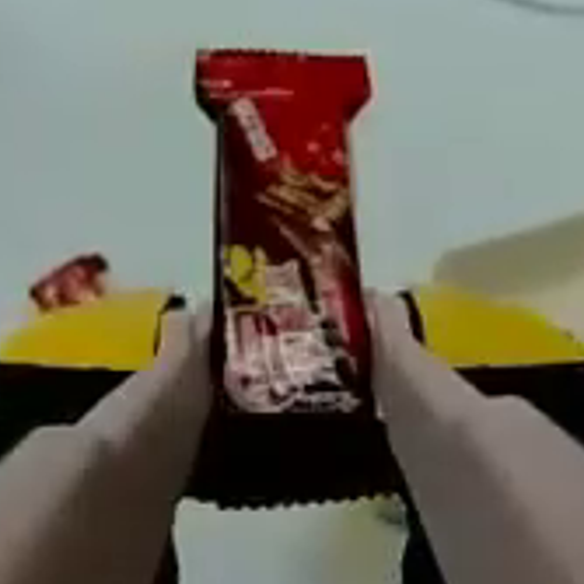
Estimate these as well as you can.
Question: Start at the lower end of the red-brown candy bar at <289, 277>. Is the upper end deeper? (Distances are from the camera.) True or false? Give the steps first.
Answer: Ends: upper <275, 46>; lower <305, 504>
Axis, lower to upper (right, down, forward): [-0.06, -0.93, 0.37]
Result: true

